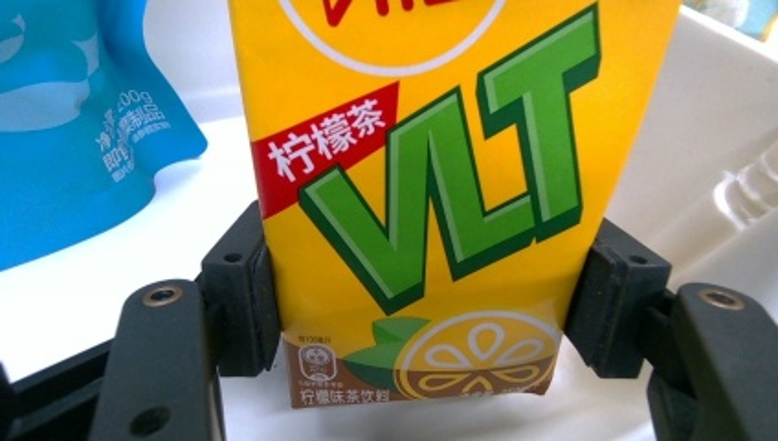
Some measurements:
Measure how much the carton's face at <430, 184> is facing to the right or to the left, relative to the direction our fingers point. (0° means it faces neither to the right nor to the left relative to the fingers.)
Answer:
To the right by 1 deg.
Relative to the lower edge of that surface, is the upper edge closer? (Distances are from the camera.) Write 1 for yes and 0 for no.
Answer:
1
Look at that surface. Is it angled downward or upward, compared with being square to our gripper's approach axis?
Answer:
Downward.
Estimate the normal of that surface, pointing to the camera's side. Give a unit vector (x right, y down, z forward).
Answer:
x=0.01, y=0.48, z=-0.87
